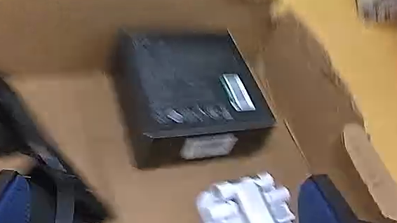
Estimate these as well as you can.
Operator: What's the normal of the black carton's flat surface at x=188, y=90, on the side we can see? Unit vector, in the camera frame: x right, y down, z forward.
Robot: (0.33, -0.60, -0.73)
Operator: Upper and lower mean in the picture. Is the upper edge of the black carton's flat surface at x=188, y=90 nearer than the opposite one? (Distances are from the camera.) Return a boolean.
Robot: False
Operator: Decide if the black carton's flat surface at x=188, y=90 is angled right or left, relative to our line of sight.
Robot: Right.
